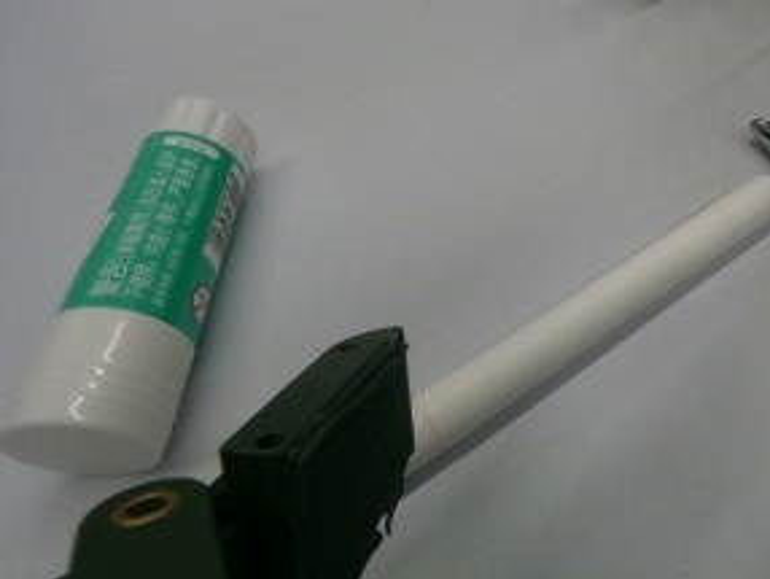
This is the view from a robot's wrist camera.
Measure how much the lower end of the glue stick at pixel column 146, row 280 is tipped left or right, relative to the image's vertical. left by 23°
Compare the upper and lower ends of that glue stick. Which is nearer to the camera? lower
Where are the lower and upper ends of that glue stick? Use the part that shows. column 65, row 472 and column 219, row 106
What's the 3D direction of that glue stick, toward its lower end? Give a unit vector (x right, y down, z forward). x=-0.10, y=0.79, z=-0.60
